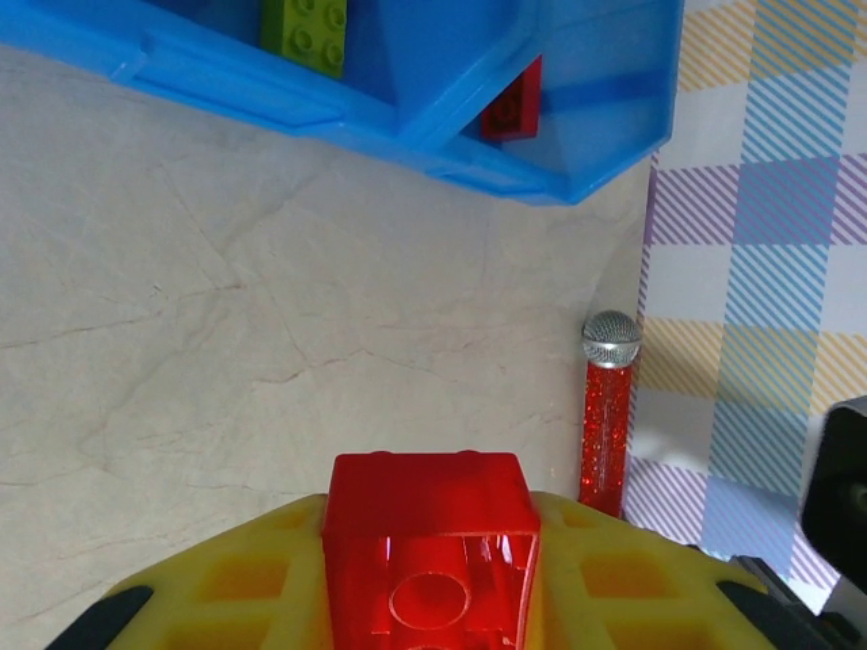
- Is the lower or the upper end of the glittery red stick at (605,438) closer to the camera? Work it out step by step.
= Ends: lower (600,513); upper (610,365)
Axis, upper to lower (right, down, forward): [0.04, 0.96, 0.29]
Result: Upper.
